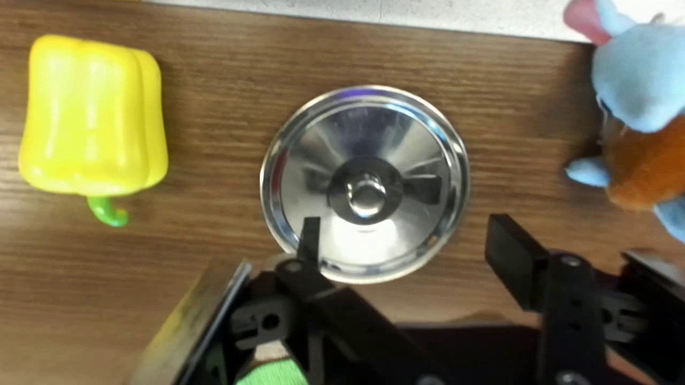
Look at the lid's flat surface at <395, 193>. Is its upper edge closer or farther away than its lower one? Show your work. Normal (right, down, forward): (0.01, 0.29, -0.96)
Result: closer
